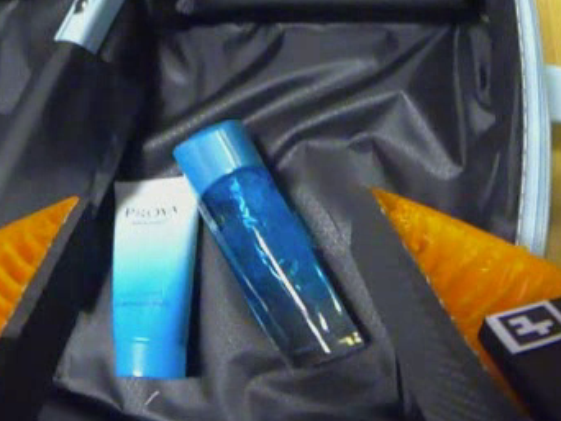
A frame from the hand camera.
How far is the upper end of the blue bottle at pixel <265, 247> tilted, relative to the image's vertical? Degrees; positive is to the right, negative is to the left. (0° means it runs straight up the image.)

-29

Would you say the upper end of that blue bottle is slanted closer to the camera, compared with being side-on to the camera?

Nope

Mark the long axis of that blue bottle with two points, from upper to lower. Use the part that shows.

<203, 130> and <330, 360>

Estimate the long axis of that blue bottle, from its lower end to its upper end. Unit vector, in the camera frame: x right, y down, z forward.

[-0.43, -0.86, 0.27]

